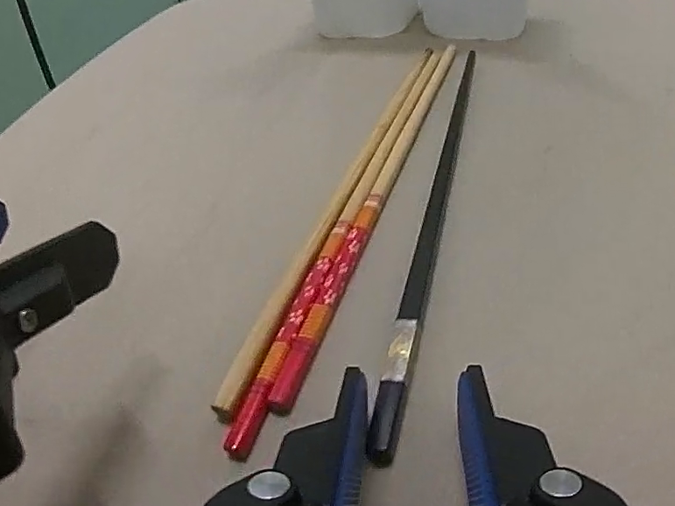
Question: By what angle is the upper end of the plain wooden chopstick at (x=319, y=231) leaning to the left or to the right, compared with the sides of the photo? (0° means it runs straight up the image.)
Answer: To the right by 30 degrees.

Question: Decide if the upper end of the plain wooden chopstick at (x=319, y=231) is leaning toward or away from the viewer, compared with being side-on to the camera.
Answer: Away from the viewer.

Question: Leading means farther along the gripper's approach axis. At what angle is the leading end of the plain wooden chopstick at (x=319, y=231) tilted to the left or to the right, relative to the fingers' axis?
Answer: To the right by 16 degrees.

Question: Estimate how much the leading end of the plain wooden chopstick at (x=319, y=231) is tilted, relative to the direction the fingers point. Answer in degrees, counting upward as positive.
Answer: 27

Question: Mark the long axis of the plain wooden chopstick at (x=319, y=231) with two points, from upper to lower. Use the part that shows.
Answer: (x=430, y=51) and (x=217, y=416)

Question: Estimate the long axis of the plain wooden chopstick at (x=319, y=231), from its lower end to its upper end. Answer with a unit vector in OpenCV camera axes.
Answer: x=0.35, y=-0.66, z=0.67

